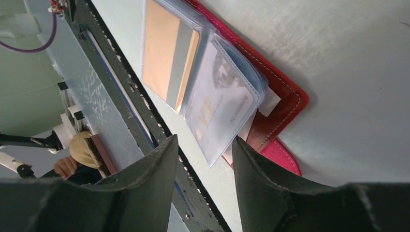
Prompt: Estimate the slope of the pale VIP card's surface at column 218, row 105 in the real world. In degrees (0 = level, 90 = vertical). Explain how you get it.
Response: Normal (right, down, forward): [-0.79, 0.26, -0.56]
Up: [-0.72, 0.38, -0.58]
Result: 8°

